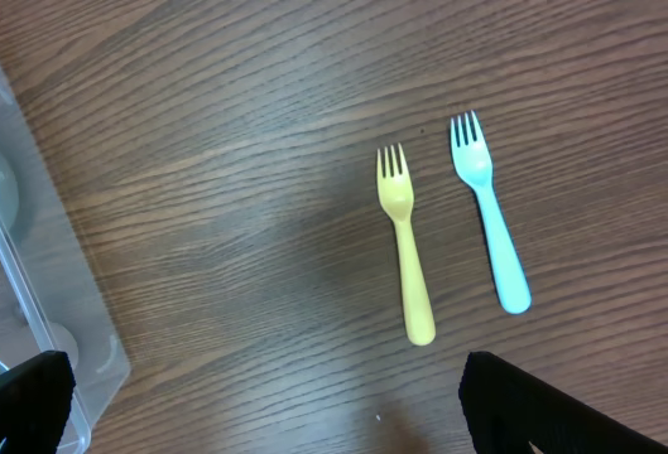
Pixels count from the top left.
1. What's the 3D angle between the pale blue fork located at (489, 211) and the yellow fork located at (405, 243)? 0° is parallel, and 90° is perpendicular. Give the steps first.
Ends: lower (521, 313); upper (458, 115)
Axis, upper to lower (right, down, forward): [0.33, 0.93, 0.15]
Other ends: upper (387, 146); lower (423, 345)
Other axis, lower to upper: [-0.19, -0.97, -0.14]
Result: 8°
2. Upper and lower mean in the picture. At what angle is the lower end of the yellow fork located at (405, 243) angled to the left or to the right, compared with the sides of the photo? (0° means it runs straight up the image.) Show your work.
Ends: lower (423, 345); upper (387, 146)
Result: To the right by 10°
